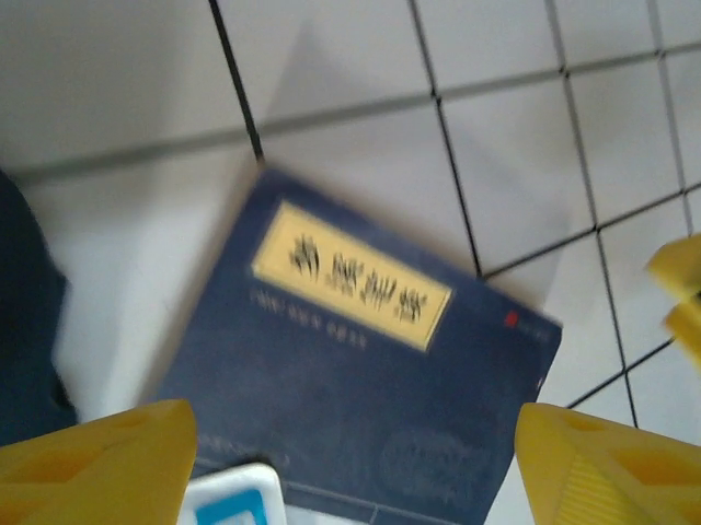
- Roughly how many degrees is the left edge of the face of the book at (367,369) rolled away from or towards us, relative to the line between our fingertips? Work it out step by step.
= Normal (right, down, forward): (0.38, 0.06, -0.92)
Line between the fingertips: (1.00, 0.00, 0.00)
Result: 23° towards
